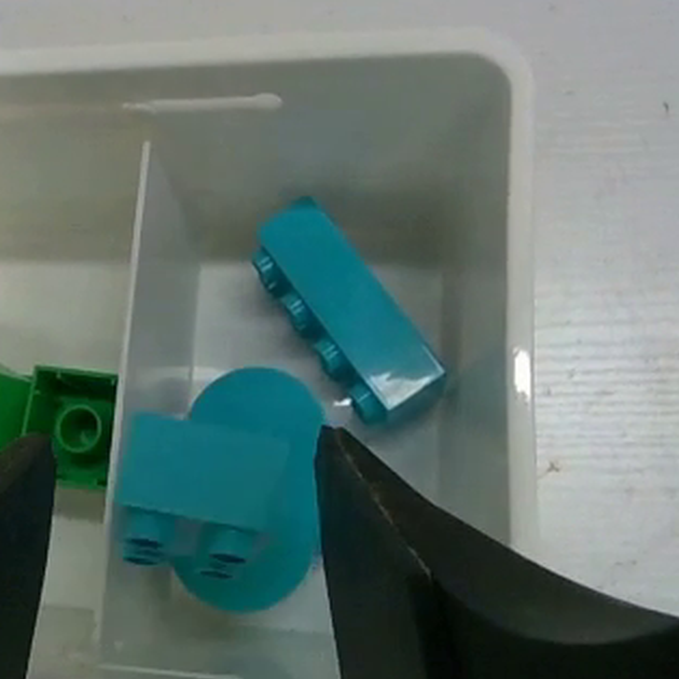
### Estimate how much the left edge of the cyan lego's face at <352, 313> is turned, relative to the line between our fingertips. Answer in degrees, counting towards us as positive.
-11

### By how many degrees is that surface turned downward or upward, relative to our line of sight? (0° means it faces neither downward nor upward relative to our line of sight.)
upward by 16 degrees

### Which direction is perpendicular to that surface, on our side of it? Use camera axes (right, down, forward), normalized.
(-0.07, -0.25, -0.97)

